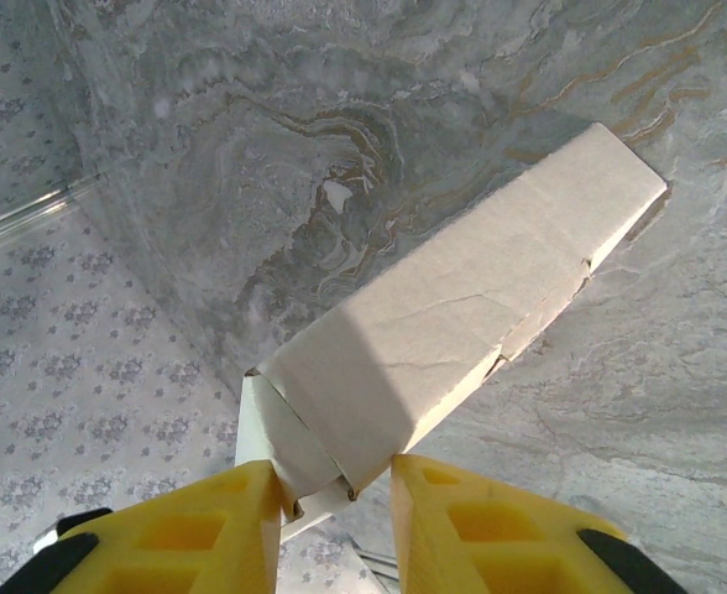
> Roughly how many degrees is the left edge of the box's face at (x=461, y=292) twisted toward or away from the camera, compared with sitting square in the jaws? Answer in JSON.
{"direction": "toward", "degrees": 10}
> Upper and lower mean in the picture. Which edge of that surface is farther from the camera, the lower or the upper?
Upper
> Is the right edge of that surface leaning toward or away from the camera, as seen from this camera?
Away
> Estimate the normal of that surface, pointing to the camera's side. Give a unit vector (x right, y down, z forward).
x=0.21, y=-0.46, z=-0.86
